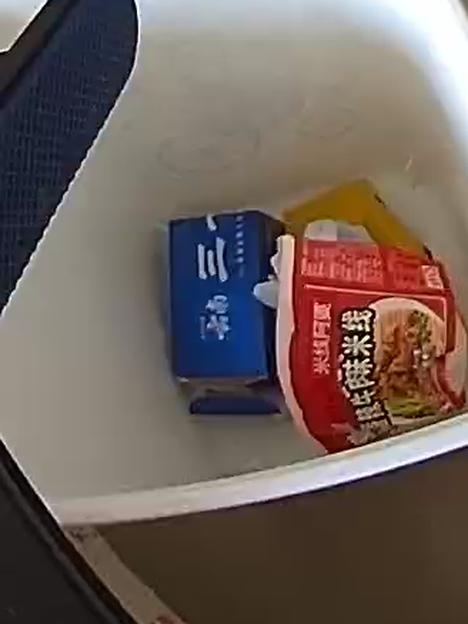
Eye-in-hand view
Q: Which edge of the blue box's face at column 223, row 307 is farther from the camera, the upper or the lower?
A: the upper edge
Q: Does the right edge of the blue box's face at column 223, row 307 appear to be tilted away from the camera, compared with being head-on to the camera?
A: no
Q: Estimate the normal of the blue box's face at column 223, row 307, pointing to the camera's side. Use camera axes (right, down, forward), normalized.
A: [-0.29, -0.21, -0.93]
